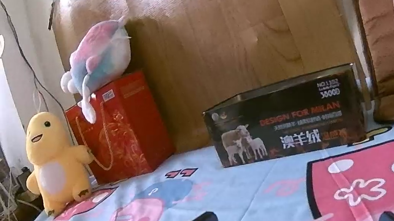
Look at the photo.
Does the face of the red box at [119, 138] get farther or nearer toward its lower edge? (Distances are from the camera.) Farther
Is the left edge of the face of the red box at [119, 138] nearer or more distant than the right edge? More distant
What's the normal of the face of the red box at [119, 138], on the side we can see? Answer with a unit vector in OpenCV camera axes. [-0.40, 0.29, -0.87]
